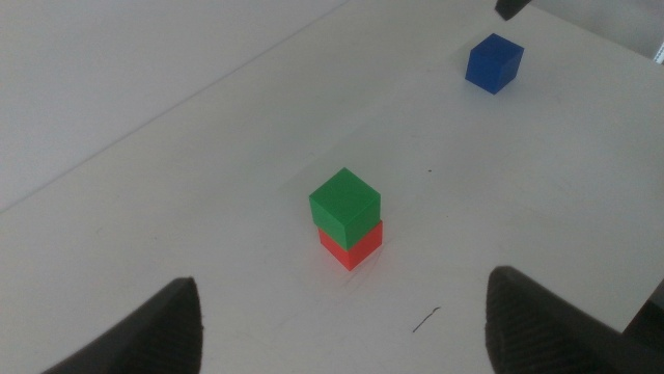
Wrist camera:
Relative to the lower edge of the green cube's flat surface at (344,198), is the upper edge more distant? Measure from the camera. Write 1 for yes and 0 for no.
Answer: 1
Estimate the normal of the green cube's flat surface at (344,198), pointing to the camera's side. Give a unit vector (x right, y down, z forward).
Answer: (-0.06, -0.53, -0.84)
